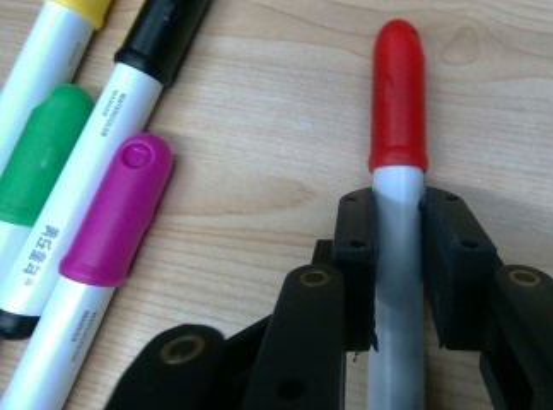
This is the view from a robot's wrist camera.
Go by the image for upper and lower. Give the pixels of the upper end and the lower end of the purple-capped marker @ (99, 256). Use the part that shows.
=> (153, 135) and (29, 408)
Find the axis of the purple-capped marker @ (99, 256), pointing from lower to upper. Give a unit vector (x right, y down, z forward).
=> [0.36, -0.93, 0.05]
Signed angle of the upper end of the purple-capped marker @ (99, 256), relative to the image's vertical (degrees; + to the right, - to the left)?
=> 24
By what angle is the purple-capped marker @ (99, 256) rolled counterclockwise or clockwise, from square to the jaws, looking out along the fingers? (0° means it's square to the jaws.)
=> 21° clockwise
